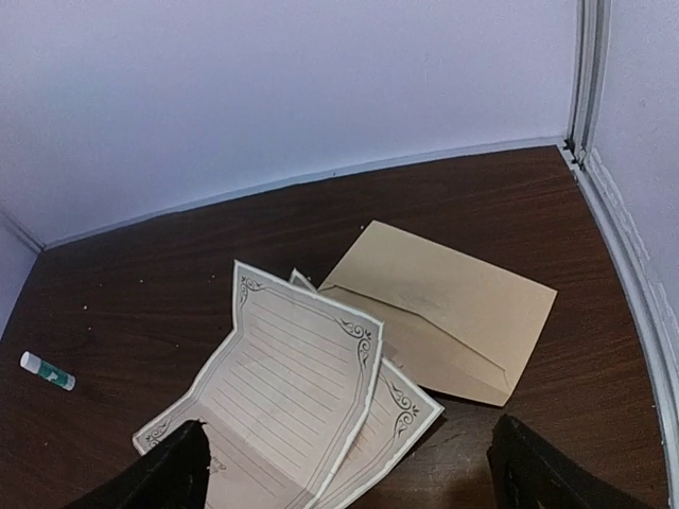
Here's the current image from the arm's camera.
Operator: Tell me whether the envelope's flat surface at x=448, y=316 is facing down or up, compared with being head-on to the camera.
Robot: Up.
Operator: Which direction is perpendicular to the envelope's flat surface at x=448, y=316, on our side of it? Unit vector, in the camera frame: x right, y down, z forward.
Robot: x=-0.28, y=-0.58, z=-0.76
